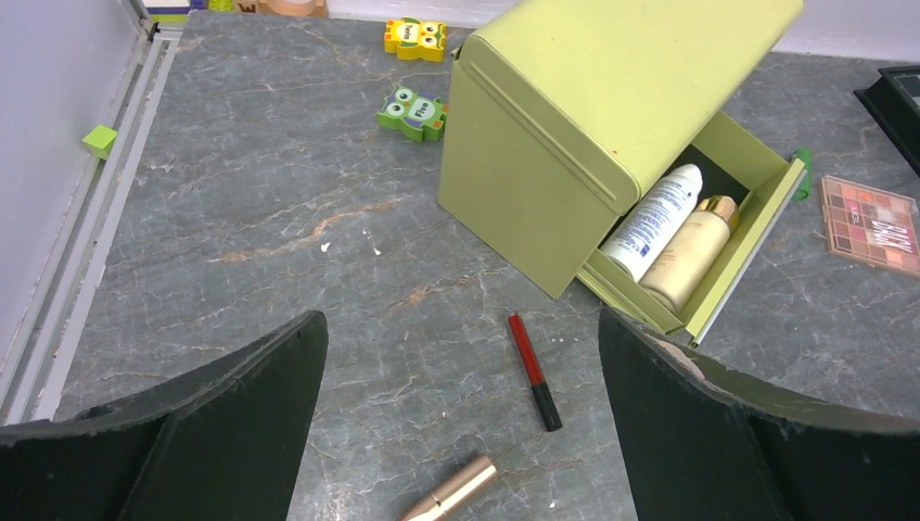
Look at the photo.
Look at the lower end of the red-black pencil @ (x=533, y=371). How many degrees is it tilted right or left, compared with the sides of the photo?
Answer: Right by 20°.
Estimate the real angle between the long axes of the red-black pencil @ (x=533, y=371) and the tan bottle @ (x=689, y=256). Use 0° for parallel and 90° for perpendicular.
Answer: 58°.
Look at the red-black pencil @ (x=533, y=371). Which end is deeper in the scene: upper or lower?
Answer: Upper.
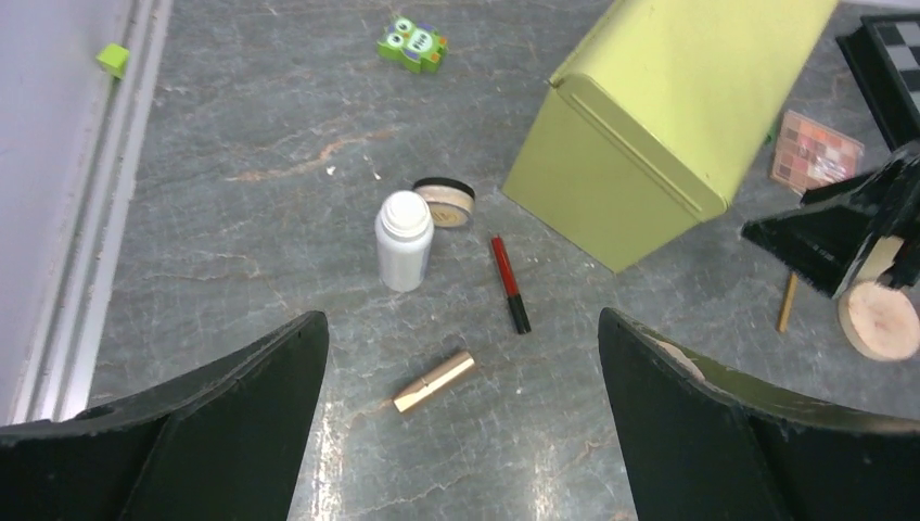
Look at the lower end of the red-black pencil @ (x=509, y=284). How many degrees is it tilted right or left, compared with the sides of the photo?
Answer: Right by 17°.
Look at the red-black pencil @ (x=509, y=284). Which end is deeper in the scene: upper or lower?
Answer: Upper.
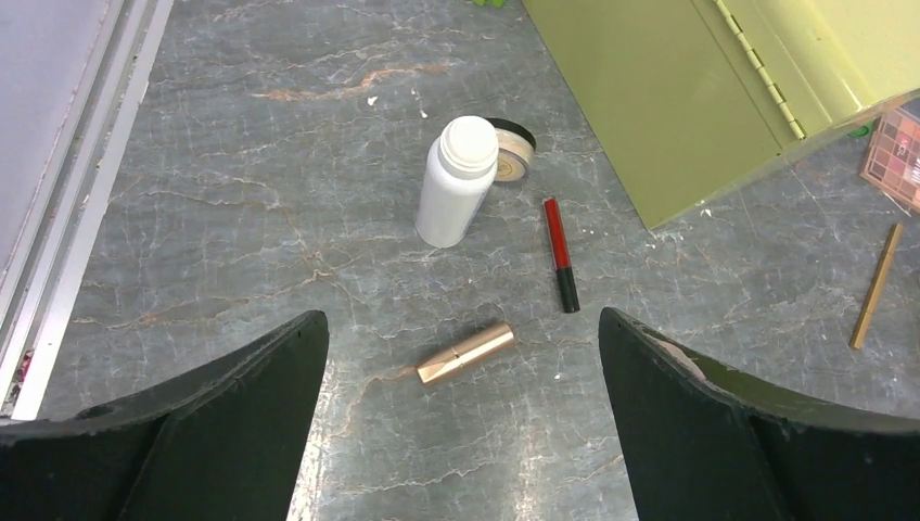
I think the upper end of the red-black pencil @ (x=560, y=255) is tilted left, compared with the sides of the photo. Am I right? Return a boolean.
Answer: True
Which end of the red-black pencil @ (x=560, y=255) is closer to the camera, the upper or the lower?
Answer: Lower.
